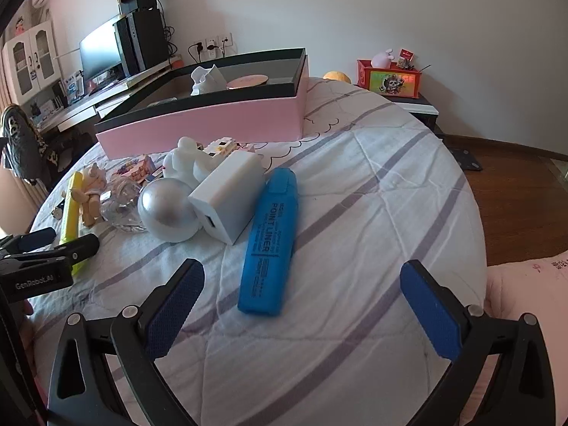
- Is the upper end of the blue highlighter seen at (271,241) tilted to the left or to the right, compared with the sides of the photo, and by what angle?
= right by 10 degrees
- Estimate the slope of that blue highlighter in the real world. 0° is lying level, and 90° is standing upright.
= 4 degrees
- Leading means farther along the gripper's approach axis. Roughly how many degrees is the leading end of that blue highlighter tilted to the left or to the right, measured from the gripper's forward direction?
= right by 6 degrees
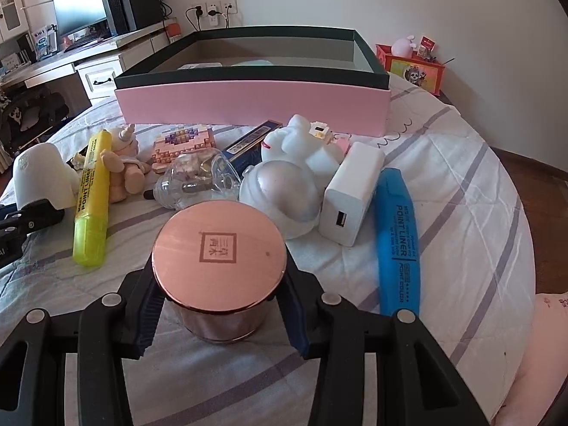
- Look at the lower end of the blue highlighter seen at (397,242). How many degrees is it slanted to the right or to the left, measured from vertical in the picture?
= right by 5 degrees
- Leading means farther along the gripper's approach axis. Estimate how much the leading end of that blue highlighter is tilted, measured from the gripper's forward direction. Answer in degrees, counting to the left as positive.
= -21
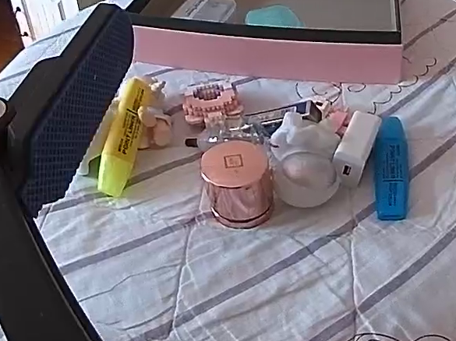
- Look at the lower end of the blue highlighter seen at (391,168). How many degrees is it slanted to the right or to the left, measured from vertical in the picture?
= right by 2 degrees
